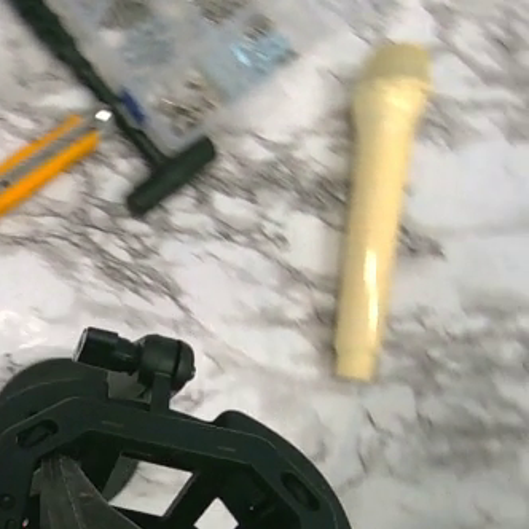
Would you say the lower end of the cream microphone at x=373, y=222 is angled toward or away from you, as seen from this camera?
toward

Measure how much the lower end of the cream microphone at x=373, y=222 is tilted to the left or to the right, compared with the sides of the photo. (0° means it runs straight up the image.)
left by 7 deg

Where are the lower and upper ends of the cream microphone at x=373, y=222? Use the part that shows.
x=353, y=379 and x=396, y=43

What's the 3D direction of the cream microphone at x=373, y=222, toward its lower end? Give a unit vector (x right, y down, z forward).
(-0.08, 0.99, -0.14)

